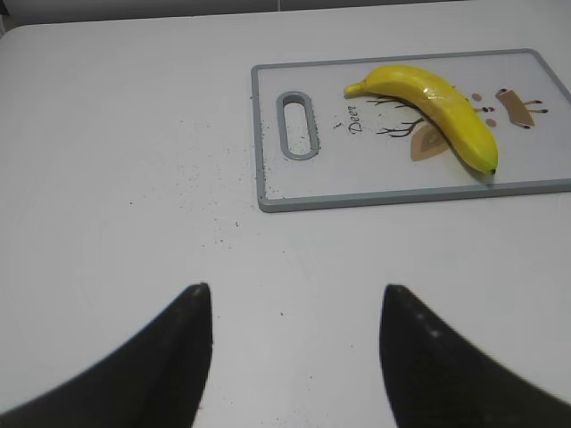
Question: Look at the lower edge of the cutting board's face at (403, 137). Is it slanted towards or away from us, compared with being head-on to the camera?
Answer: Towards us.

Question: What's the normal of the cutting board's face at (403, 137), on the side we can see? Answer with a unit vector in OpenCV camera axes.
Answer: (-0.05, -0.60, -0.80)

